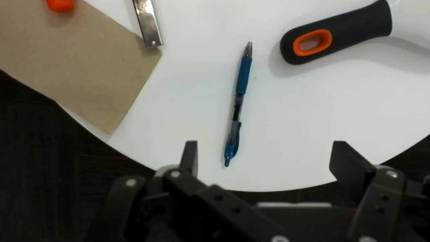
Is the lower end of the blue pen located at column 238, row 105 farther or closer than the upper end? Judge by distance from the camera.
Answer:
farther
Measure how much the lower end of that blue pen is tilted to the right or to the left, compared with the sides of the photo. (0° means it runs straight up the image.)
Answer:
to the left by 9°
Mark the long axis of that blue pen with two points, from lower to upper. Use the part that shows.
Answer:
column 228, row 167 and column 248, row 41
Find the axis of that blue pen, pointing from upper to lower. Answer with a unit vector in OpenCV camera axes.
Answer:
(-0.13, 0.95, 0.29)
